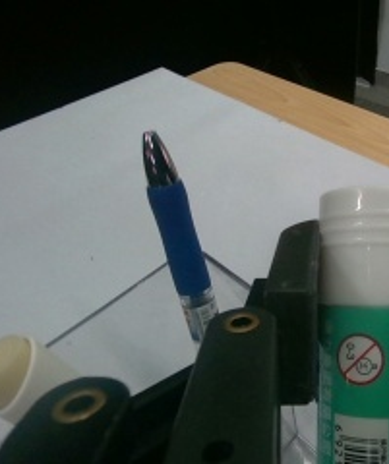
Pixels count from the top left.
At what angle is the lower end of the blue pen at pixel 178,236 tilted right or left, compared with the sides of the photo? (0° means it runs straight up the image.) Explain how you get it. Ends: lower 209,337; upper 147,132
Result: right by 17 degrees
